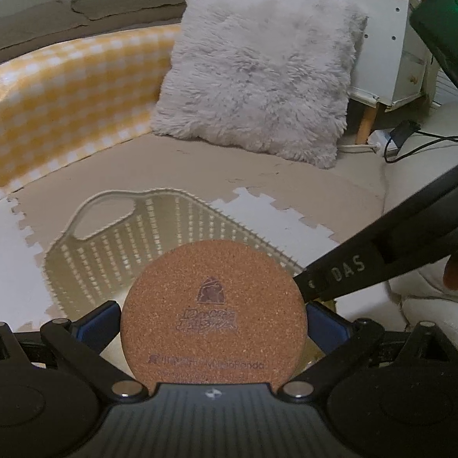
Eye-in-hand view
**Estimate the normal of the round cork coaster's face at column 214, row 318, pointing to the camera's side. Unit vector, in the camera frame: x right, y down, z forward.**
[-0.01, -0.58, -0.81]

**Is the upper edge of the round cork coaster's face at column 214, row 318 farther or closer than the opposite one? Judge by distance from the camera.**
Farther

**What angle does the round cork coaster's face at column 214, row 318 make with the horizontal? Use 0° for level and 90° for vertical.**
13 deg

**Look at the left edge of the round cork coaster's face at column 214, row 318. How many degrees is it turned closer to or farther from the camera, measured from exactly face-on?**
Farther by 3 deg

